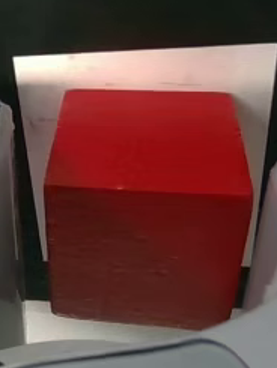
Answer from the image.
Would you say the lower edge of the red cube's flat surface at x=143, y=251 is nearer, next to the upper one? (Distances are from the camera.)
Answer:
Nope
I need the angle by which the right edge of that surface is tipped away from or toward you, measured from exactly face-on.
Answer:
4 degrees toward
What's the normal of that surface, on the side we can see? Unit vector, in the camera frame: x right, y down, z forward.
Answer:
(-0.05, 0.57, -0.82)
